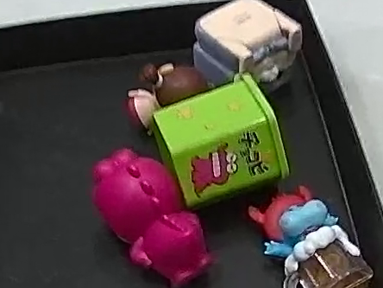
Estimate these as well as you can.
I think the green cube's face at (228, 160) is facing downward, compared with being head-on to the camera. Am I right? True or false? True.
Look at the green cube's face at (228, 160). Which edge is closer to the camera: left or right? Left.
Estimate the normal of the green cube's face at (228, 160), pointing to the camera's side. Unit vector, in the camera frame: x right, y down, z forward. x=0.20, y=0.27, z=-0.94
